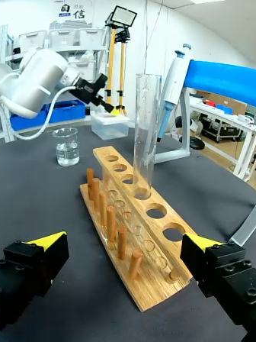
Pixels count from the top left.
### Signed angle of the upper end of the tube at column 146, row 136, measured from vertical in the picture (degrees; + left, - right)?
-3

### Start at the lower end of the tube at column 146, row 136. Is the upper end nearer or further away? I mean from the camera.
nearer

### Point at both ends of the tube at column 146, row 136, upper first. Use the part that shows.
column 148, row 74 and column 141, row 199

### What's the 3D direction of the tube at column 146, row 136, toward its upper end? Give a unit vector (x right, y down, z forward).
(0.00, -0.81, -0.58)

